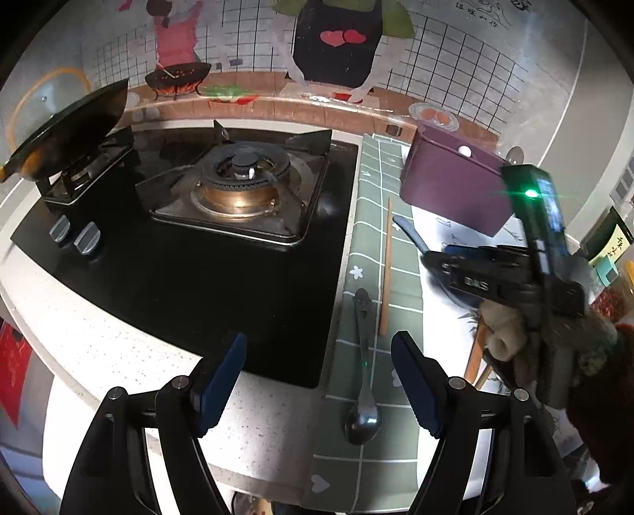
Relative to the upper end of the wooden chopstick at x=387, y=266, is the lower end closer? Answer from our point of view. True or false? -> true
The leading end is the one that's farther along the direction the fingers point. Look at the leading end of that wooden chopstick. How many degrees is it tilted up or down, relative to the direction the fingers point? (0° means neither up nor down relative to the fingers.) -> up by 37°
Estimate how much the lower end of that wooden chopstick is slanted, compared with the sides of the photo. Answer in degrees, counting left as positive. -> 3
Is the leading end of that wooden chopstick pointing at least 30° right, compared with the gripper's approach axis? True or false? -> false
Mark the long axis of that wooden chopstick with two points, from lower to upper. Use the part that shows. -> x=381, y=335 and x=389, y=197
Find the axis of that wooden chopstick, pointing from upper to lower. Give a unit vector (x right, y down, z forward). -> x=-0.23, y=0.75, z=-0.63
